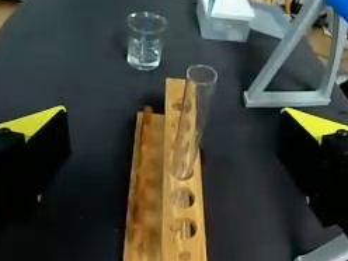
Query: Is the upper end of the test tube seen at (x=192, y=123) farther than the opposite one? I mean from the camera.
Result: No
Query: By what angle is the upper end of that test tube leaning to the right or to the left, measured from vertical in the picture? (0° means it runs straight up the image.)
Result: 13 degrees to the right
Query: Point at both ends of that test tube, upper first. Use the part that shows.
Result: (x=204, y=65) and (x=179, y=180)
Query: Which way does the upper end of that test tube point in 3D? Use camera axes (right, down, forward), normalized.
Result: x=0.10, y=-0.63, z=-0.77
